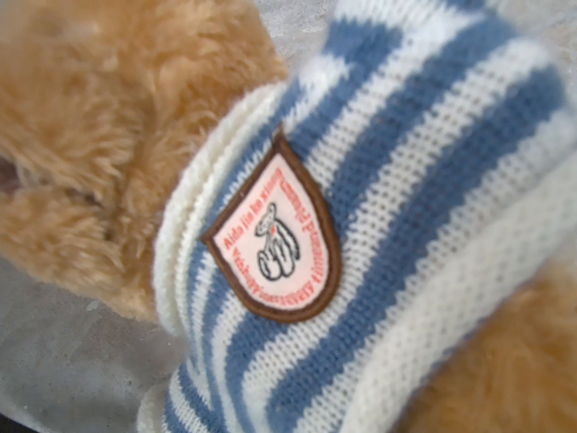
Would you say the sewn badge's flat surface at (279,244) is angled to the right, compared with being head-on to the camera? no
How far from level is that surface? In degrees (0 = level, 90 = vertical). 31°
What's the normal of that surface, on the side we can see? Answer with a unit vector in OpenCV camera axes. x=-0.61, y=-0.06, z=-0.79
